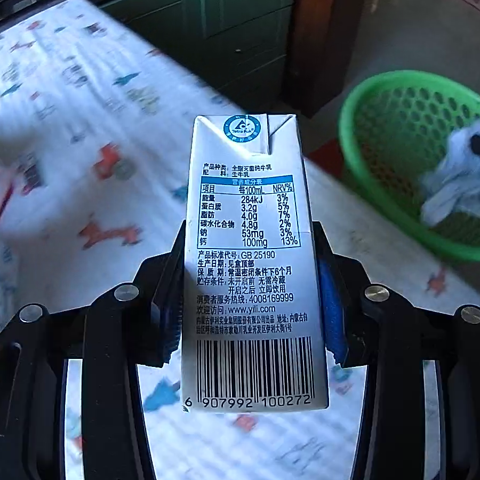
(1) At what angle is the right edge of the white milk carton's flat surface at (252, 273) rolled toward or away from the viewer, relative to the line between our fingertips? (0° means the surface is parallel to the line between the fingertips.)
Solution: 2° toward
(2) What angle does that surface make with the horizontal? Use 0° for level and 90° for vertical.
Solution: 5°
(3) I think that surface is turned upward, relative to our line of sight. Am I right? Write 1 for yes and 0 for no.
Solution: 1
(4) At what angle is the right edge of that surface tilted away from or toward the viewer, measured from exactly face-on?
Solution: 1° toward
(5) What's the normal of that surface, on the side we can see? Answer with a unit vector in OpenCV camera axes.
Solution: x=-0.05, y=-0.37, z=-0.93
